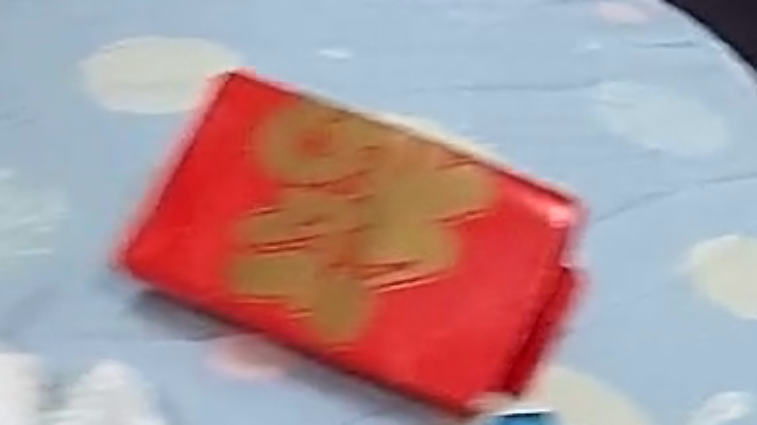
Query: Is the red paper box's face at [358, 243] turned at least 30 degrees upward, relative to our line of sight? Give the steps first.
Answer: Normal (right, down, forward): (-0.17, -0.31, -0.94)
Result: Nope.
